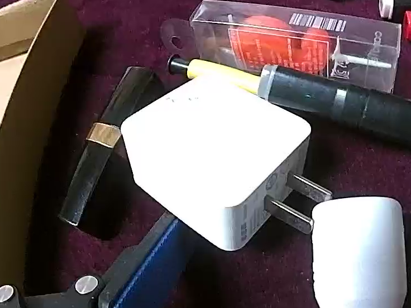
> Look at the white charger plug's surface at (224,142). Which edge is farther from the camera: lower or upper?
The upper edge.
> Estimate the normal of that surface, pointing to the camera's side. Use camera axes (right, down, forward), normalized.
x=-0.11, y=-0.62, z=-0.78
